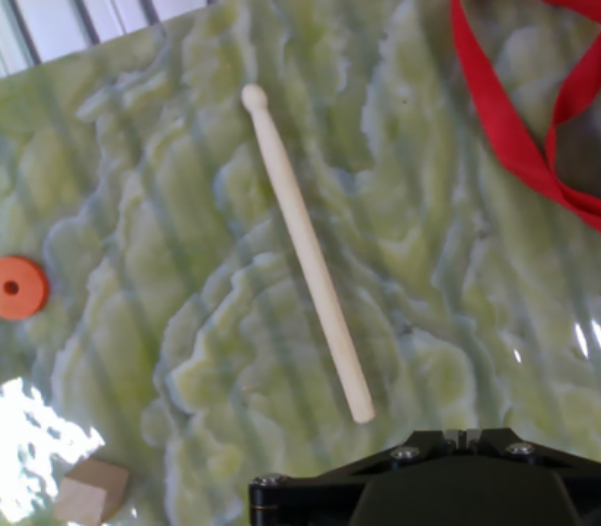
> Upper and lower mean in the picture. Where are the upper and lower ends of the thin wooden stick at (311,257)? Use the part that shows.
(250,84) and (368,421)
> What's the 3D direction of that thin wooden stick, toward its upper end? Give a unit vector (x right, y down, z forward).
x=-0.32, y=-0.95, z=-0.05
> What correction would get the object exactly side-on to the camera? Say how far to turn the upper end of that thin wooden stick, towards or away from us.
Turn it 3° away from us
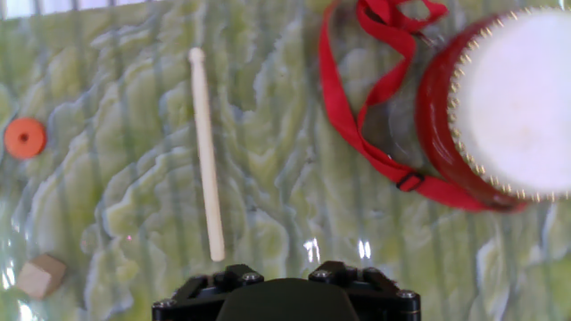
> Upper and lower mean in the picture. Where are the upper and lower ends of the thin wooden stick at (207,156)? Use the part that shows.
(194,48) and (218,261)
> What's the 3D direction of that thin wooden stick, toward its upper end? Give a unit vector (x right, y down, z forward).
x=-0.10, y=-0.99, z=-0.04
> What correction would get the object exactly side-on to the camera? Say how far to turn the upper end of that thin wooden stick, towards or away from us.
0°
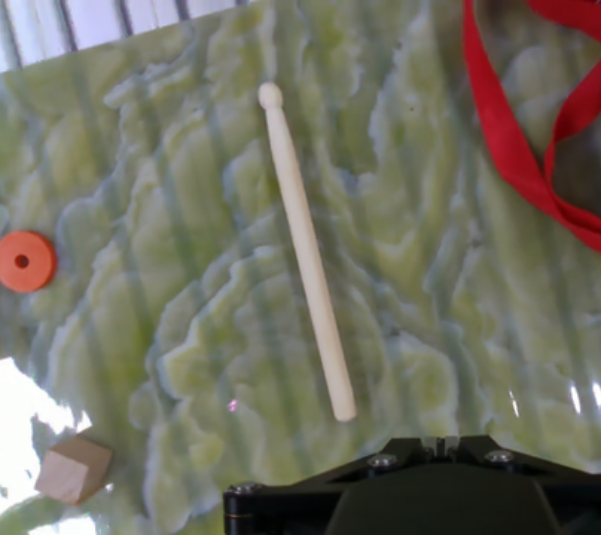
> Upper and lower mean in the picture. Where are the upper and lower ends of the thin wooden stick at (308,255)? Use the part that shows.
(266,83) and (347,420)
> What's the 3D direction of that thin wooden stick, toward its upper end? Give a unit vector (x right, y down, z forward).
x=-0.23, y=-0.97, z=0.00
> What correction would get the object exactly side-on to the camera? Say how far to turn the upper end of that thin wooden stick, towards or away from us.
Turn it 1° towards us
